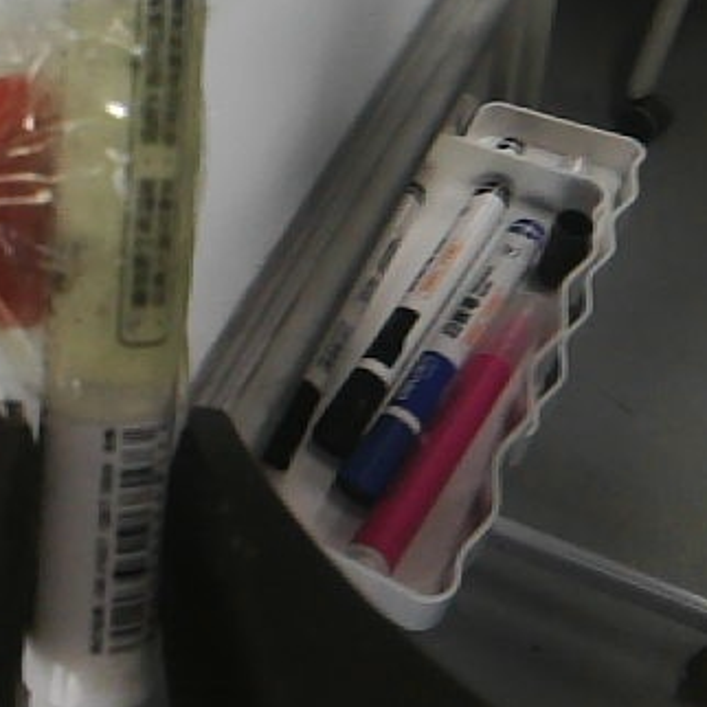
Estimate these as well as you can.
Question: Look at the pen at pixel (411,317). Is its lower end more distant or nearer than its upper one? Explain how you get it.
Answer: Ends: lower (321,449); upper (504,182)
Axis, upper to lower (right, down, forward): [-0.48, 0.68, -0.55]
Result: nearer

